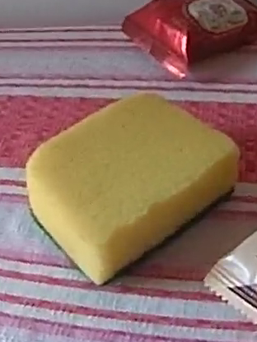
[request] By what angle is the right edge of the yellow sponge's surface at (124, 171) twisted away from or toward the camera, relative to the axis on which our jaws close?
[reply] toward the camera by 6°
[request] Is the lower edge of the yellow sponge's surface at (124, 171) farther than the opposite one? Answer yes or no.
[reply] no
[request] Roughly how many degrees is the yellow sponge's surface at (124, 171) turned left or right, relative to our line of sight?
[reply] left by 8°
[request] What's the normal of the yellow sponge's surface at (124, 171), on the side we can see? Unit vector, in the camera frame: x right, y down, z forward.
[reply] (-0.10, -0.66, -0.75)
